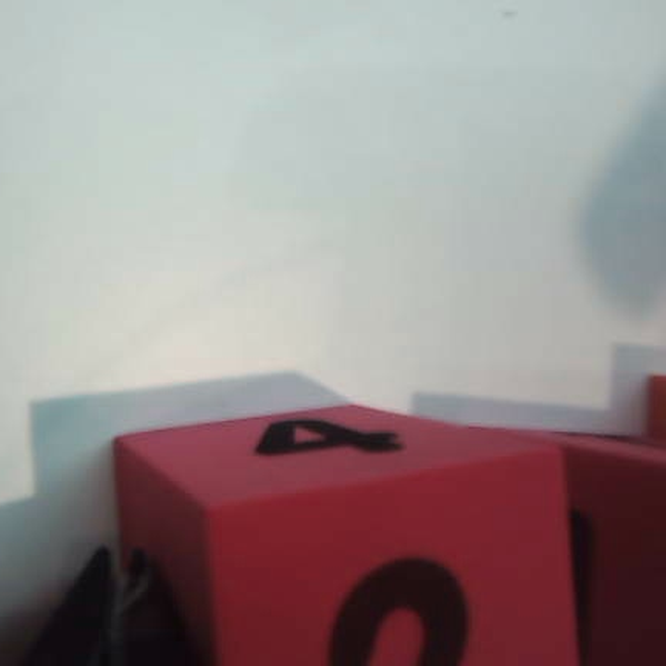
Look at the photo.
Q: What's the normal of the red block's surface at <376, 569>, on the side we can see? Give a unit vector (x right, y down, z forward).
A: (0.52, 0.00, -0.86)
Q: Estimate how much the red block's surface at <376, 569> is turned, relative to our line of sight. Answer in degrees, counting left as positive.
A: -35
